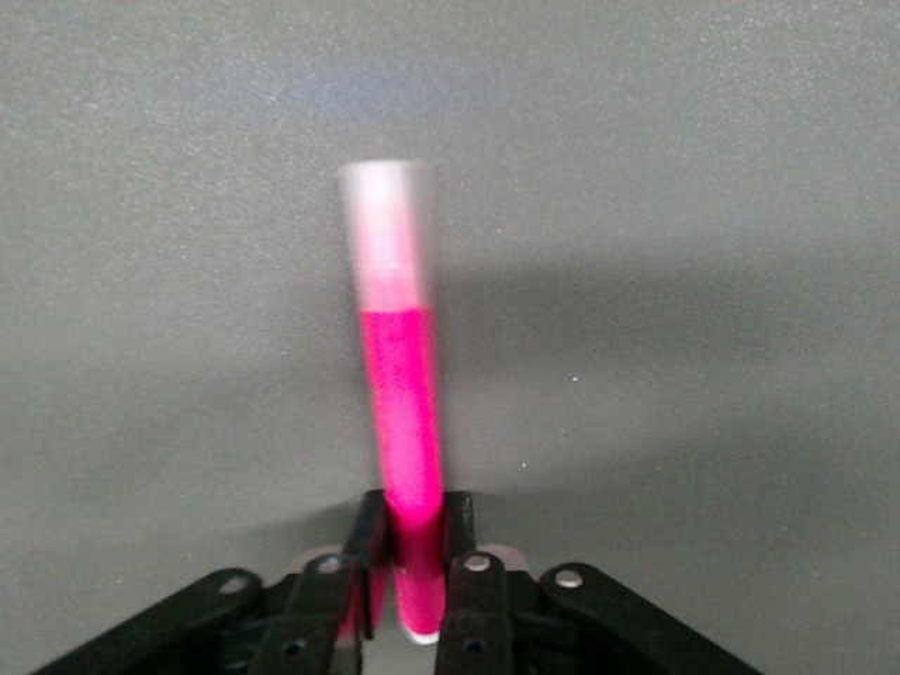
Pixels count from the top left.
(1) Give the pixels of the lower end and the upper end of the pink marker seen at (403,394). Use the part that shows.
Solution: (430,643) and (379,161)
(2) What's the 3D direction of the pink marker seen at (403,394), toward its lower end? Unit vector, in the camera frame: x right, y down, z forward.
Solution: (0.09, 0.99, 0.11)
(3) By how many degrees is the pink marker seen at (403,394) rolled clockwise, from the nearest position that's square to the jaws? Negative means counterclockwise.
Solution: -4
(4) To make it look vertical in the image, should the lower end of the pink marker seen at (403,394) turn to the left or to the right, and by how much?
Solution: turn it 6° left
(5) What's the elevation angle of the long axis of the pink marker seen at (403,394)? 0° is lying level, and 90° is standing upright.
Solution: 6°
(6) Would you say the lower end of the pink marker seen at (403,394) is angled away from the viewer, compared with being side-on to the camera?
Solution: yes
